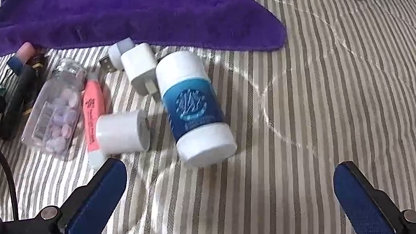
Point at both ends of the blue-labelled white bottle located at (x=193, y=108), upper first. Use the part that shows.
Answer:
(x=176, y=52) and (x=213, y=165)
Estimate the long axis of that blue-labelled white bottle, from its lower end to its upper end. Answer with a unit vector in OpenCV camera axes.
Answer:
[-0.31, -0.86, 0.41]
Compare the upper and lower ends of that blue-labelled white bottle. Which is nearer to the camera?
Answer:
The lower end.
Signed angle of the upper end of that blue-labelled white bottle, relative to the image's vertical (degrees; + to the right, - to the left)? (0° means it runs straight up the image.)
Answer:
-18
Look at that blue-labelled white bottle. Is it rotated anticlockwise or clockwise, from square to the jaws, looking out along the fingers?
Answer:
Anticlockwise.
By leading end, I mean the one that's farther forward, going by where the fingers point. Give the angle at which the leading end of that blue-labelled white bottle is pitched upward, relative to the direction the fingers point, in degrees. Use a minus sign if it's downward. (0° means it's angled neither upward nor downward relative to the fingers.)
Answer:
45
